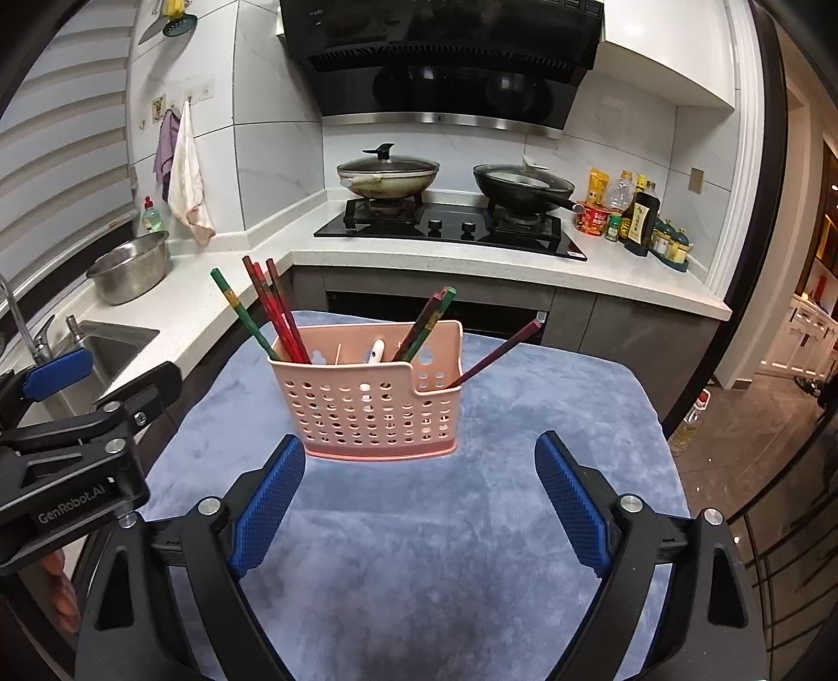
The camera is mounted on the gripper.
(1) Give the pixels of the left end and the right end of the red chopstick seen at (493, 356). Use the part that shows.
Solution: (446, 390) and (540, 321)
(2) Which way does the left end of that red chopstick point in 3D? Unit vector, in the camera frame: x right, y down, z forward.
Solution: [-0.46, 0.49, 0.74]
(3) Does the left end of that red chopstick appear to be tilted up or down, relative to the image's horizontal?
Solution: down
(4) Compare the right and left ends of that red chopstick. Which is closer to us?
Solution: right
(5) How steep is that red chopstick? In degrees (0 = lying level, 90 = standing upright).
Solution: 56 degrees
